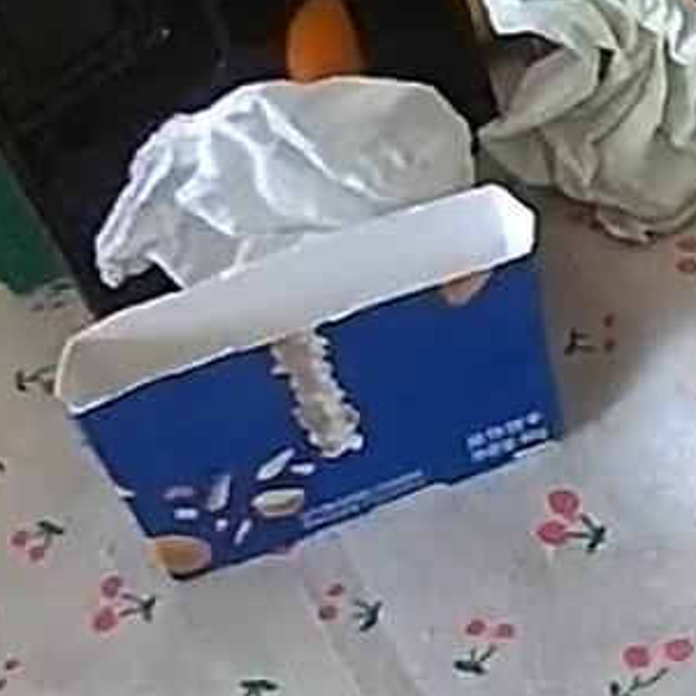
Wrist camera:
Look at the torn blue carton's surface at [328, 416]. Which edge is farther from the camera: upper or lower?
The lower edge.
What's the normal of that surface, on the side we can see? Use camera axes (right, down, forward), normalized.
x=0.24, y=0.66, z=-0.71
